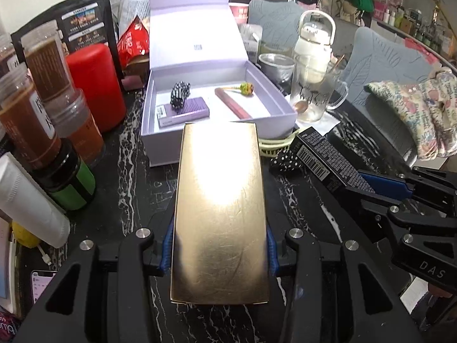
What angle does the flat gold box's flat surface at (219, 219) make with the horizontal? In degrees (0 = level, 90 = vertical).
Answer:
14 deg
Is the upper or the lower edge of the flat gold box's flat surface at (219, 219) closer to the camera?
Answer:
Lower
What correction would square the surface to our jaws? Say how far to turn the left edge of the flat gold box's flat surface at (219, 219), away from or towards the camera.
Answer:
Turn it 2 deg towards the camera
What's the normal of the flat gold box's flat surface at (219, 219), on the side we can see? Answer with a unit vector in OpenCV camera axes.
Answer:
[0.03, -0.40, -0.92]
